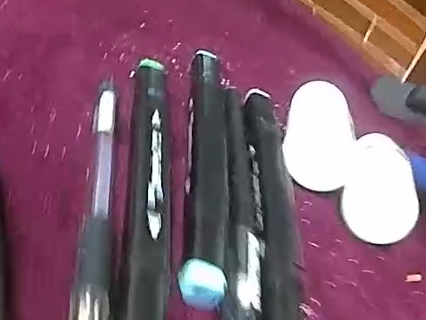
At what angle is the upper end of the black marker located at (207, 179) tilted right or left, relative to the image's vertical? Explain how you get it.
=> Ends: upper (205, 51); lower (200, 308)
Result: 1° right
